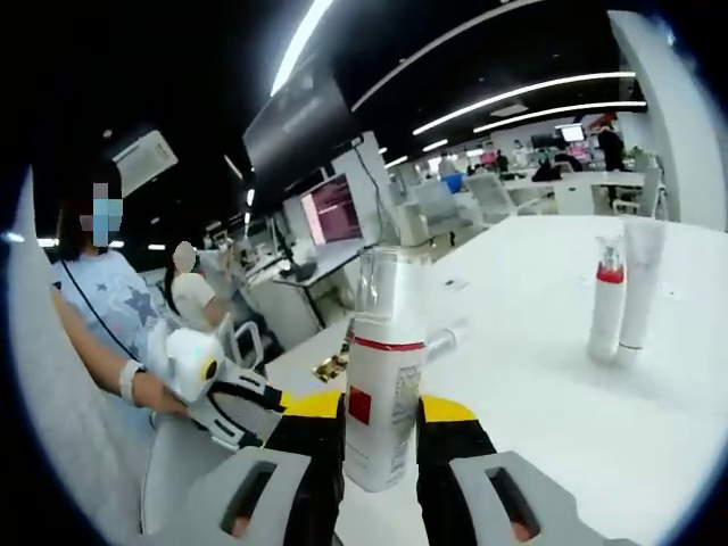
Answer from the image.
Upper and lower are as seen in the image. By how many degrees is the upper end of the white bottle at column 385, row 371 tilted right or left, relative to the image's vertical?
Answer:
6 degrees right
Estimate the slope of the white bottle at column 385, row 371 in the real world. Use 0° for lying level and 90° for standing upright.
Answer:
61 degrees
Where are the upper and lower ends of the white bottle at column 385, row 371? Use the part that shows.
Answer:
column 396, row 248 and column 371, row 491
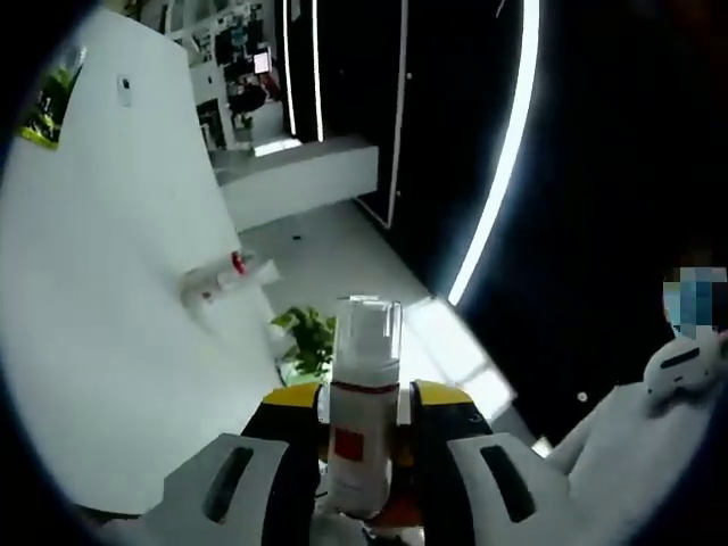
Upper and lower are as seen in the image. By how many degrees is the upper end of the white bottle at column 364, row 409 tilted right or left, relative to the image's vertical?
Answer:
4 degrees right
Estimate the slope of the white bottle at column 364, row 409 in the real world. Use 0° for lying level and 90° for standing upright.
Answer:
28 degrees
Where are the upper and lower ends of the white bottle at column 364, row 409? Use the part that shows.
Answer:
column 371, row 297 and column 356, row 517
